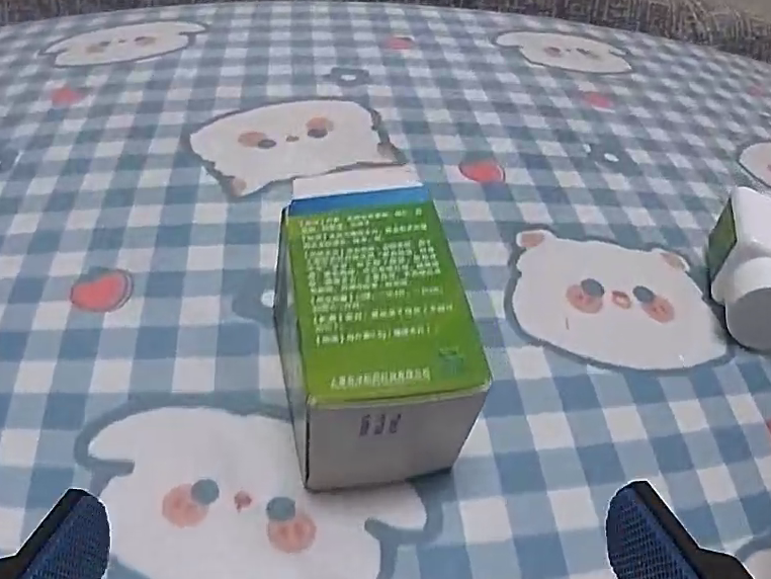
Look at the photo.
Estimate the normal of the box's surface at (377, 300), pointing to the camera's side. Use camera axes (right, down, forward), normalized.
x=0.07, y=-0.66, z=-0.75
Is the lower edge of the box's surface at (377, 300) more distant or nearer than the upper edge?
nearer
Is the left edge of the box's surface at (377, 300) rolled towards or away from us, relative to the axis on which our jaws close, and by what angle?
1 degree towards
